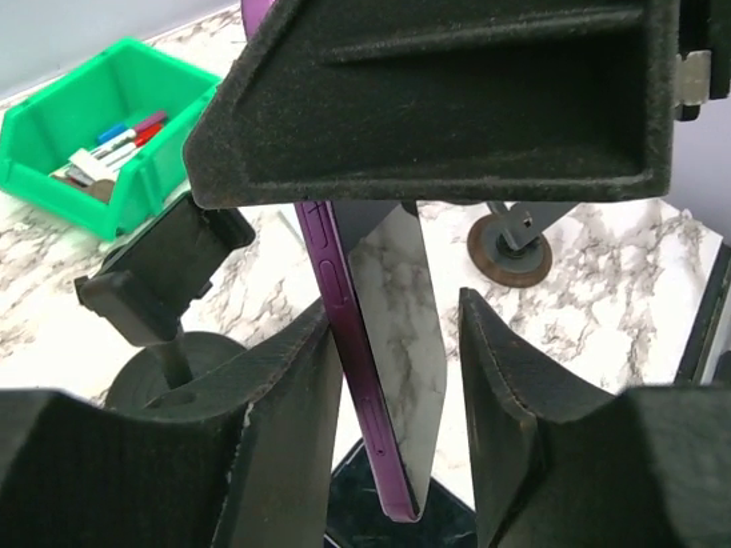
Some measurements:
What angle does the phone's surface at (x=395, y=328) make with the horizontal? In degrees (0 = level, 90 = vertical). 64°
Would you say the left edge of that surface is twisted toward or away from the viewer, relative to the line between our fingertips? Toward
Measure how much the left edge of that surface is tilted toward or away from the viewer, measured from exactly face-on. 73° toward
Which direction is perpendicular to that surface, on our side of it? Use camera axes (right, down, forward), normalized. [0.94, -0.08, -0.34]
